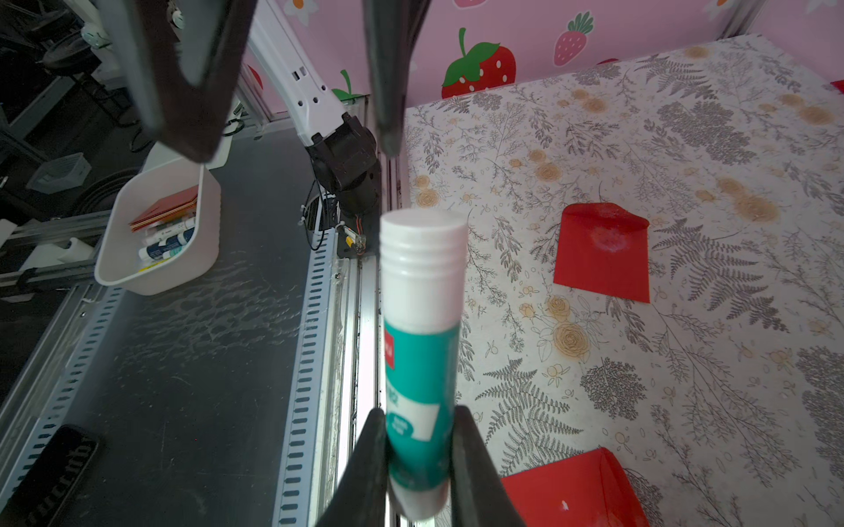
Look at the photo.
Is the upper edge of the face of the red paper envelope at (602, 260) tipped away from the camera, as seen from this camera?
Yes
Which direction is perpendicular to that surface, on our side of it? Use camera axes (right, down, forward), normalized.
[-0.15, -0.47, -0.87]
